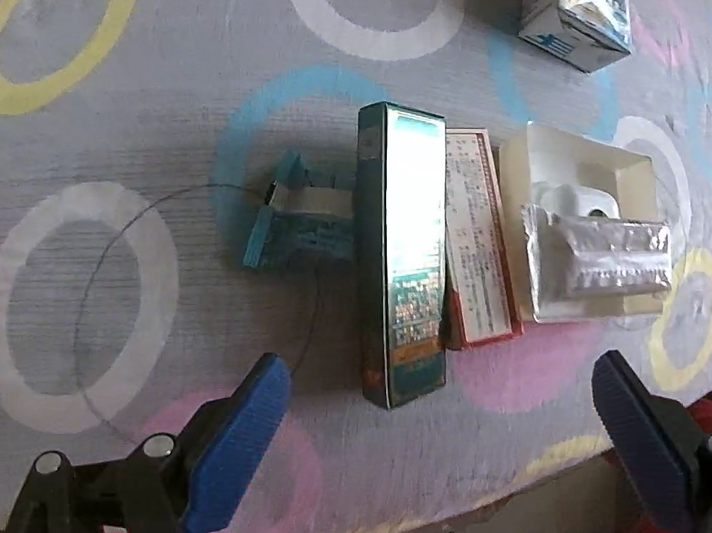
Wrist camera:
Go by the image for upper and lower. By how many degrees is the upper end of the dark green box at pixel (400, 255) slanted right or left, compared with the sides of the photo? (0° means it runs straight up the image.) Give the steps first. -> Ends: upper (398, 102); lower (405, 408)
Result: Left by 1°.
